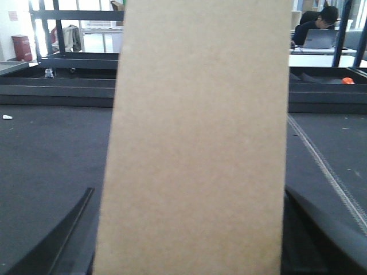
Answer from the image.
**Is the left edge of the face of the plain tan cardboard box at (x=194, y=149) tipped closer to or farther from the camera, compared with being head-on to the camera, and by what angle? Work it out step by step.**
Normal (right, down, forward): (-0.04, -0.07, -1.00)
Result: 0 degrees

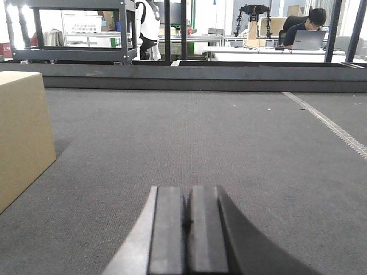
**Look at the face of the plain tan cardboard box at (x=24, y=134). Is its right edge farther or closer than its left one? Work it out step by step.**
Normal (right, down, forward): (1.00, -0.03, -0.06)
Result: Farther

